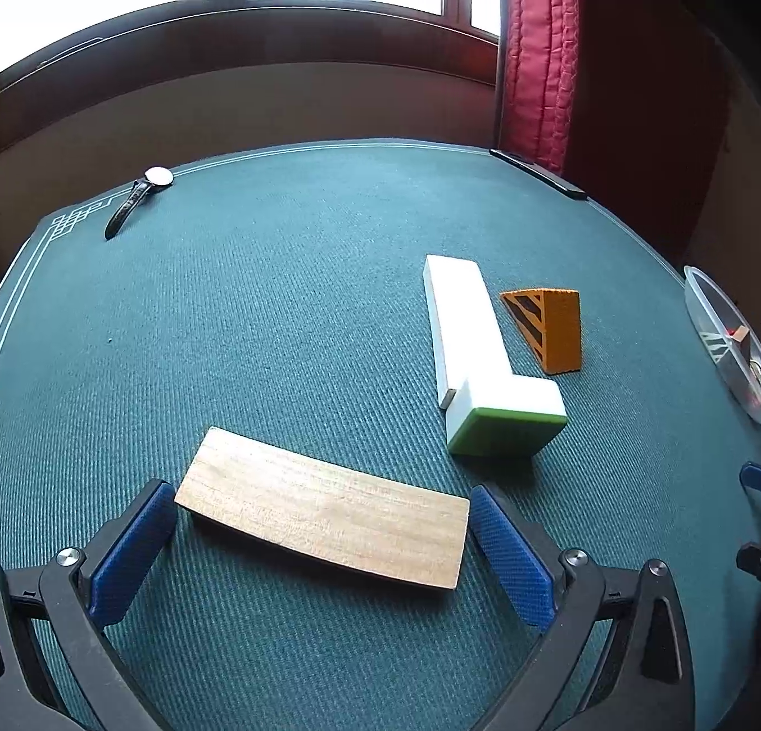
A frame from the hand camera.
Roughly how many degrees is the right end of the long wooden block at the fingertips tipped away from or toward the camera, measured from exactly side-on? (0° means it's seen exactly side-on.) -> Toward the camera by 6°.
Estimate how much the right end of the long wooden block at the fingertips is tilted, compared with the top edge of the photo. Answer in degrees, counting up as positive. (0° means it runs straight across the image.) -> -18
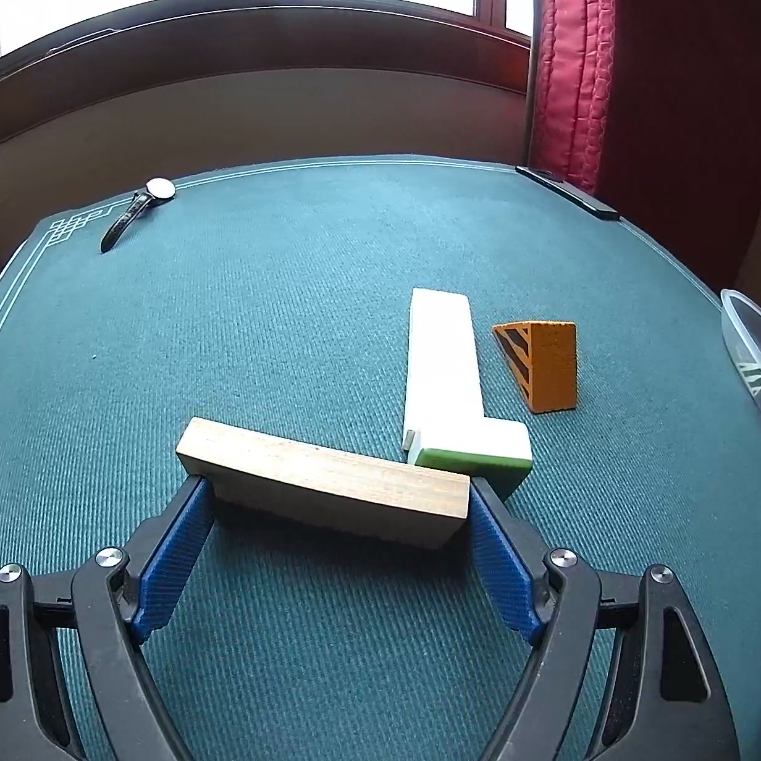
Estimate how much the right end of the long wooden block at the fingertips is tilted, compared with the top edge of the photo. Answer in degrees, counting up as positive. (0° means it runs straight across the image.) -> -15
